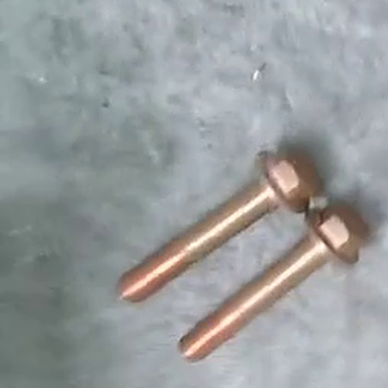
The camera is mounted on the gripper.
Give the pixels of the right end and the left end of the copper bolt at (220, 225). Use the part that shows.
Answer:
(311, 160) and (121, 296)
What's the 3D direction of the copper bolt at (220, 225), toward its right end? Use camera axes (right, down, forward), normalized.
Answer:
(0.64, -0.53, -0.55)
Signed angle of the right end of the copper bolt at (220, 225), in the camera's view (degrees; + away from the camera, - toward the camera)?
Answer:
-35
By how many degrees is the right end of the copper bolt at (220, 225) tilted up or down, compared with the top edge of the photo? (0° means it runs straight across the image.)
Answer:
up by 36°
